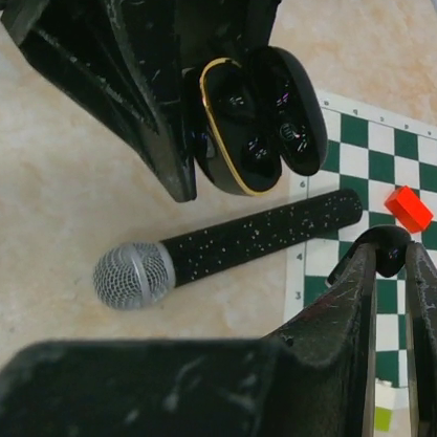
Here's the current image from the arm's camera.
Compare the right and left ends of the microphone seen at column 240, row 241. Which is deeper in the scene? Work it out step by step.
Ends: left column 95, row 290; right column 360, row 201
Axis, right to left (right, down, forward): [-0.89, 0.26, -0.38]
Result: Right.
